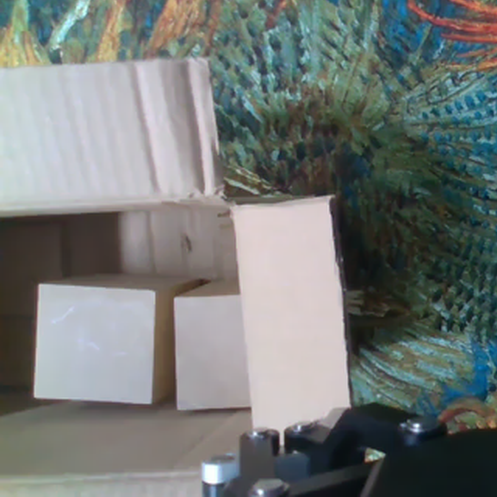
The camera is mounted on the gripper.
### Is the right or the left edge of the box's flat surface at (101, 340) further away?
Left

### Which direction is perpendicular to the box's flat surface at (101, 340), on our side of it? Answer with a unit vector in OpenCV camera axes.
x=-0.31, y=0.05, z=-0.95

